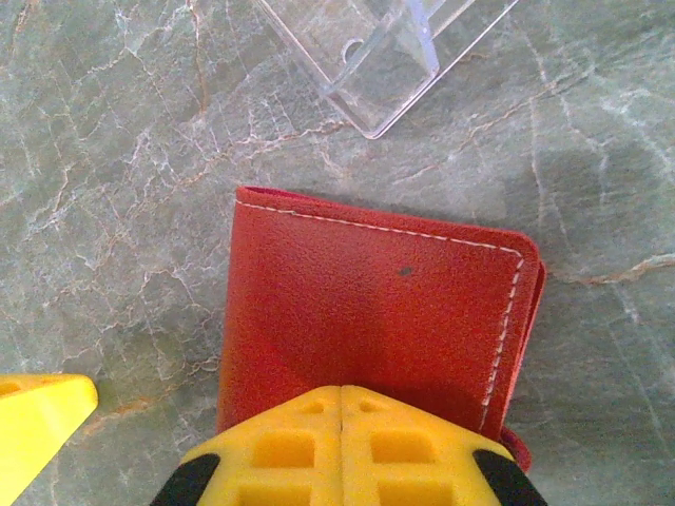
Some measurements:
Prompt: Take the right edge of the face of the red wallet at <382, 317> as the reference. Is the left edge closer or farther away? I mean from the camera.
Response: farther away

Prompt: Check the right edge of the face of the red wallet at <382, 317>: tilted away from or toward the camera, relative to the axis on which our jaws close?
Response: toward

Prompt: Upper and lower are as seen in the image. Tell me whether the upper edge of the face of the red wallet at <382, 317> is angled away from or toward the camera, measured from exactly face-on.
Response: toward

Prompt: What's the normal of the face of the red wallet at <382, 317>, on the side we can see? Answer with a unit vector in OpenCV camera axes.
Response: x=-0.35, y=0.12, z=-0.93

